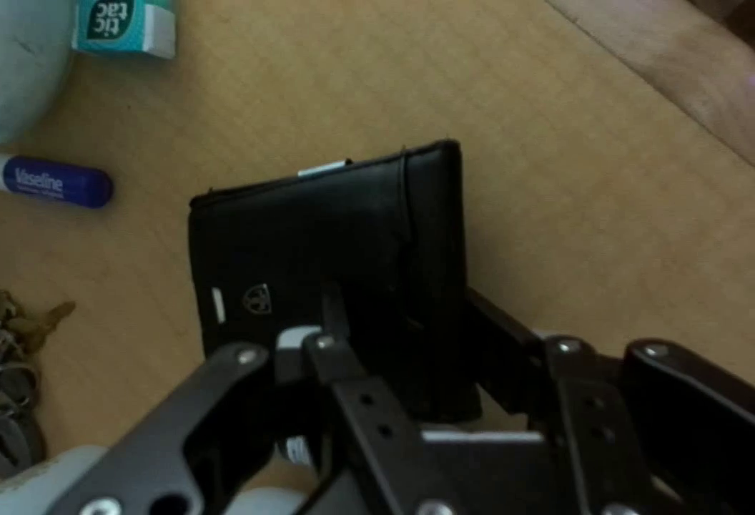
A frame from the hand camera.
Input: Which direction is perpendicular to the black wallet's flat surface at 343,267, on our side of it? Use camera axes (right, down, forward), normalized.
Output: x=-0.35, y=0.15, z=-0.93
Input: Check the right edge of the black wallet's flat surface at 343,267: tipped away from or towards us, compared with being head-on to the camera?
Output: towards
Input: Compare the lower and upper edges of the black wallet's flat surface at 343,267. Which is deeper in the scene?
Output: lower
